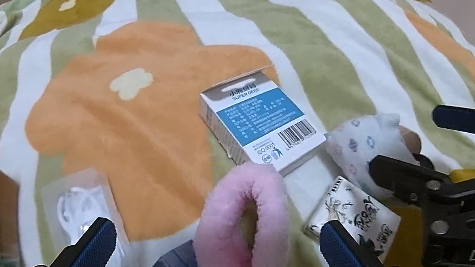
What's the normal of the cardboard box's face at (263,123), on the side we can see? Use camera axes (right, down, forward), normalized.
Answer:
(0.16, -0.58, -0.80)
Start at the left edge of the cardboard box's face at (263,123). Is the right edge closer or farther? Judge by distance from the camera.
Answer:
Farther
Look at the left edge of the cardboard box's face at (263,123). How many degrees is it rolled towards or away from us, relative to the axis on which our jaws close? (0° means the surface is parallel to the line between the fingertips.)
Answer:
4 degrees towards
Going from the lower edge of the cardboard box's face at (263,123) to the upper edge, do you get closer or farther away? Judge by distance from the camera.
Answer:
Farther away
